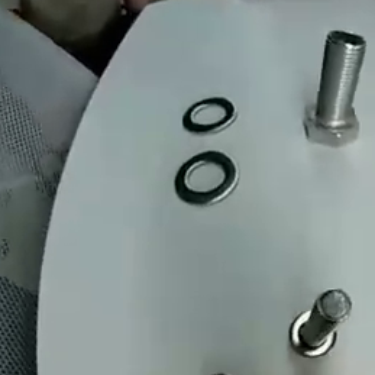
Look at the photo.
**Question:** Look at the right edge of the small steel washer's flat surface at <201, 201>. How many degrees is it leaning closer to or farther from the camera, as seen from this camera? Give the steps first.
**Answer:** Normal (right, down, forward): [-0.29, -0.57, -0.77]
Result: 17° closer

